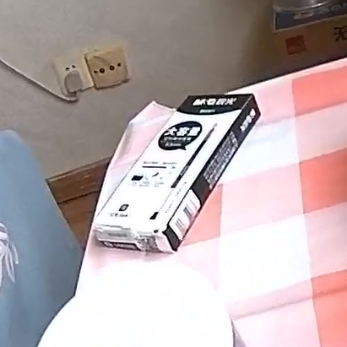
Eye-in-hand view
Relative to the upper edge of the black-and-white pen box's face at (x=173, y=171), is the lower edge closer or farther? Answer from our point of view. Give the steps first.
Normal (right, down, forward): (-0.36, -0.77, -0.53)
Result: Closer
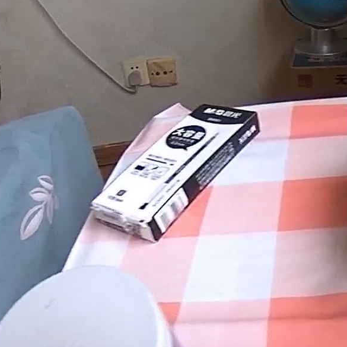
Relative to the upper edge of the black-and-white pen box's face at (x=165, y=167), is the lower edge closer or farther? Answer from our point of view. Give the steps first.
Normal (right, down, forward): (-0.25, -0.79, -0.55)
Result: Closer
